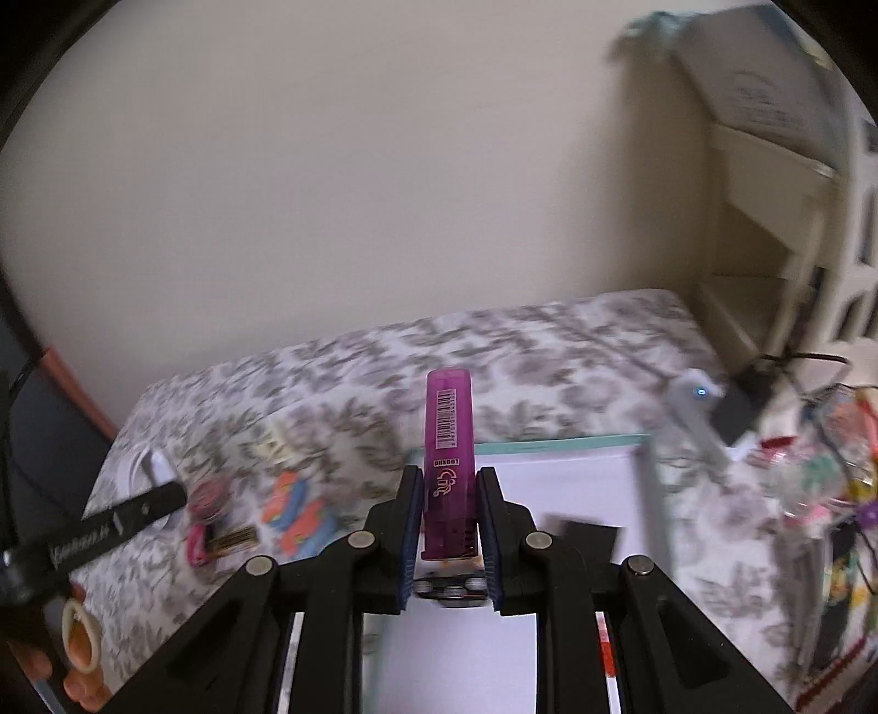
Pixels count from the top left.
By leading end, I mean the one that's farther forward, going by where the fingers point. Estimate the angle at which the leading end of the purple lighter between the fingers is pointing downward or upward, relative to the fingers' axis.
42 deg up.
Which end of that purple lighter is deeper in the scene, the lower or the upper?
Upper.
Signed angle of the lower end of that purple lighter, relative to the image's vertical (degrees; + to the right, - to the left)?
-1
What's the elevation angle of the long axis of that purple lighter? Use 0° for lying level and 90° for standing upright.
9 deg.
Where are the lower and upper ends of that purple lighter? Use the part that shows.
(449,560) and (452,368)
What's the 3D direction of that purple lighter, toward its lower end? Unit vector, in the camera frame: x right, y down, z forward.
x=-0.03, y=0.78, z=-0.62
